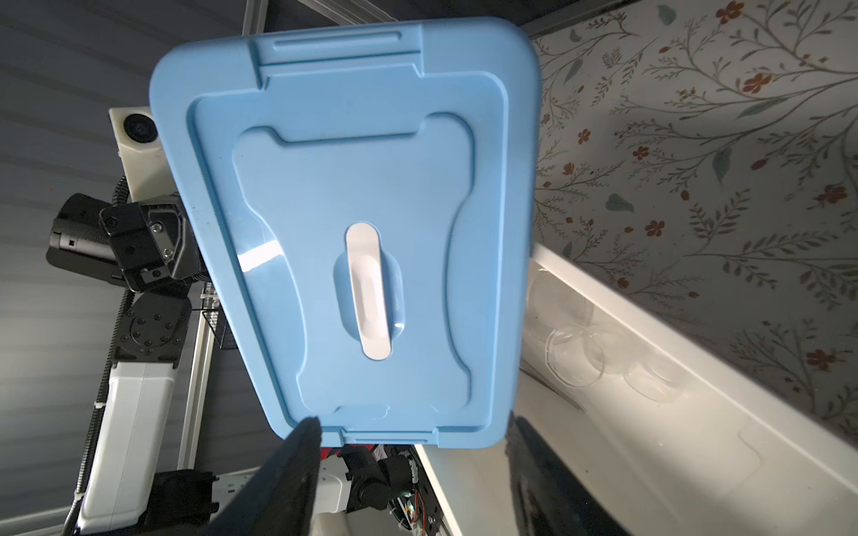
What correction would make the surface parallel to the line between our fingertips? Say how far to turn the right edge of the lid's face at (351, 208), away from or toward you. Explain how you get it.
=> Normal (right, down, forward): [-0.01, 0.44, -0.90]
Line between the fingertips: [1.00, 0.00, 0.06]
Result: turn it away from me by 4 degrees
